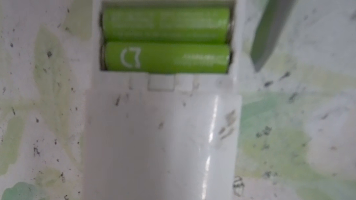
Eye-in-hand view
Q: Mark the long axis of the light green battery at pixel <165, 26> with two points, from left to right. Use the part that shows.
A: <102, 26> and <230, 26>
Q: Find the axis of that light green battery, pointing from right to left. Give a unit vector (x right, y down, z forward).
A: [-1.00, -0.06, 0.02]
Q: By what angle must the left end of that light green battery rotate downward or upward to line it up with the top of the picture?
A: 0 degrees
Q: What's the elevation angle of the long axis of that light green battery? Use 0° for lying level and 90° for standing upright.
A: 18 degrees
